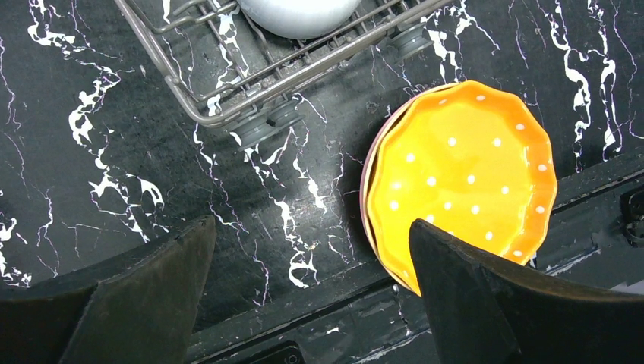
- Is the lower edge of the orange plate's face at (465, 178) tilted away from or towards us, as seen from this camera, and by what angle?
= 6° away
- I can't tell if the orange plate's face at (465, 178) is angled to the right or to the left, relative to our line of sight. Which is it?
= right
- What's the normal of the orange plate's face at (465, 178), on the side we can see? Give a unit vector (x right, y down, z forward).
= [0.27, 0.09, -0.96]
